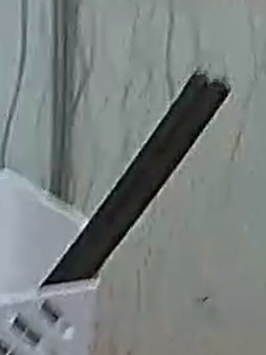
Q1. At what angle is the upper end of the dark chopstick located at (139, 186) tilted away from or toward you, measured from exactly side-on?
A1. 7° toward me

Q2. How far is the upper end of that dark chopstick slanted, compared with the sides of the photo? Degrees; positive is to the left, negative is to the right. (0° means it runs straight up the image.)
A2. -36

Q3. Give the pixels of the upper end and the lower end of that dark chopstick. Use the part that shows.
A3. (217, 75) and (56, 294)

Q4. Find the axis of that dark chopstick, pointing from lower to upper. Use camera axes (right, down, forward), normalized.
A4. [0.61, -0.79, -0.11]

